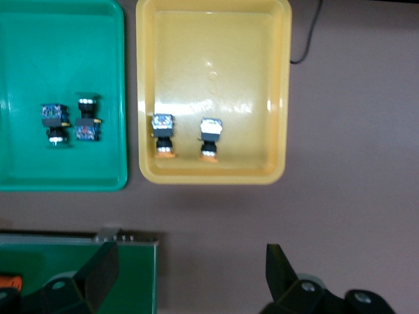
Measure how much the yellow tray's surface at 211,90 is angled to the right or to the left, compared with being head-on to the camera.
right by 2°
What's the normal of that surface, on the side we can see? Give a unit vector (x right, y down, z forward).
[0.03, 0.12, -0.99]
